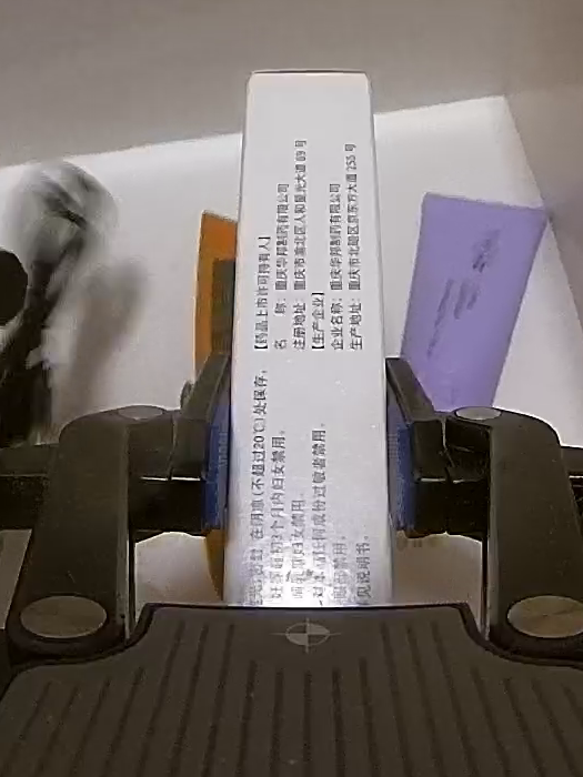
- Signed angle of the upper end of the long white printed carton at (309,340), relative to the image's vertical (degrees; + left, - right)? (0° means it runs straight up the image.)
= -1
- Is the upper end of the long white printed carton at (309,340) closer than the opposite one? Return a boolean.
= False
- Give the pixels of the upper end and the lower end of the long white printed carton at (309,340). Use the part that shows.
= (312,71) and (305,607)
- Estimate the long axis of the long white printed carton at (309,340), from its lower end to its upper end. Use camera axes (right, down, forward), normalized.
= [0.02, -0.95, 0.32]
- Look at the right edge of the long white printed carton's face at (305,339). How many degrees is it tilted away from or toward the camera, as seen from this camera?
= 1 degree away
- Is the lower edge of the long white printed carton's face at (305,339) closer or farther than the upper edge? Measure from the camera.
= Closer
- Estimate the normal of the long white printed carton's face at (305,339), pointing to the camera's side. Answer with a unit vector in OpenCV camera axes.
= [0.00, -0.32, -0.95]
